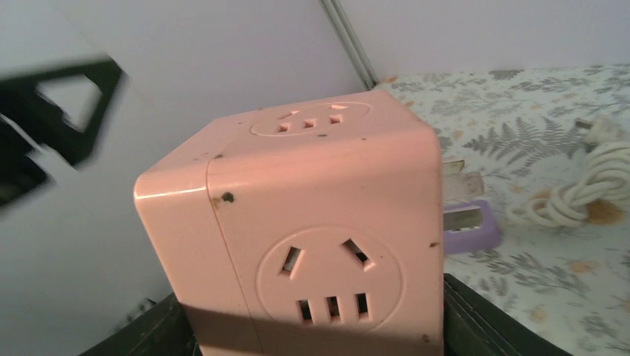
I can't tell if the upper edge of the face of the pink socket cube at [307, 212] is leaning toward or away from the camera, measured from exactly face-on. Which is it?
toward the camera

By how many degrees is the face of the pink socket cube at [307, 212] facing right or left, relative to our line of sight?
3° left

